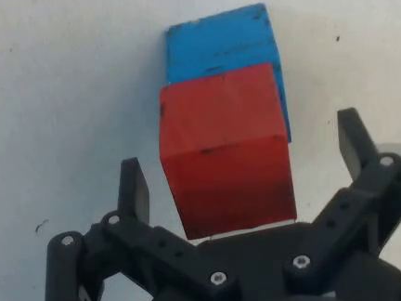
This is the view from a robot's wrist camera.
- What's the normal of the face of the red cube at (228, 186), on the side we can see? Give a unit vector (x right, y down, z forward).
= [0.00, 0.64, -0.77]
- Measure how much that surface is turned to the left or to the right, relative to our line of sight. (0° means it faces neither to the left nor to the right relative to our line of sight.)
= Right by 3 degrees.
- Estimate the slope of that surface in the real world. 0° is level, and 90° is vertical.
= 3 degrees.
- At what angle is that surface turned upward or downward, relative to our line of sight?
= Down by 43 degrees.
